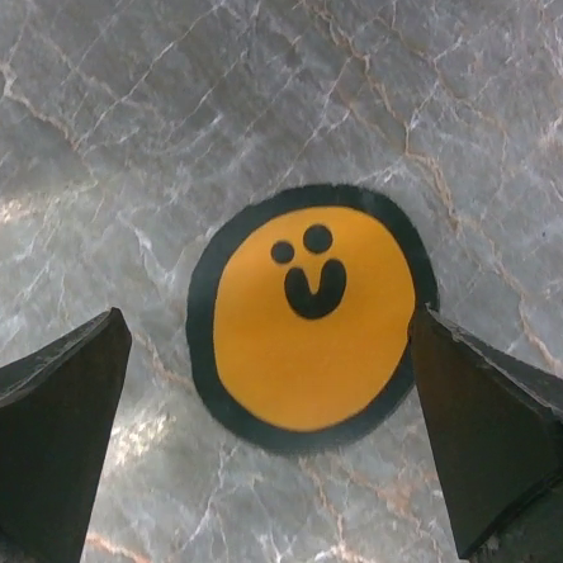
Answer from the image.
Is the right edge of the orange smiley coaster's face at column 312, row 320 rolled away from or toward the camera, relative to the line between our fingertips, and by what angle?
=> 5° away
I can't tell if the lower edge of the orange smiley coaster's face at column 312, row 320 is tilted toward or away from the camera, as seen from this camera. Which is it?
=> Away
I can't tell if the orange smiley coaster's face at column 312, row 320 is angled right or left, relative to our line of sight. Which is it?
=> Right
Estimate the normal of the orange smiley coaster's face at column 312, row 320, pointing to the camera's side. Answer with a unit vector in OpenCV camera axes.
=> x=0.10, y=0.11, z=-0.99
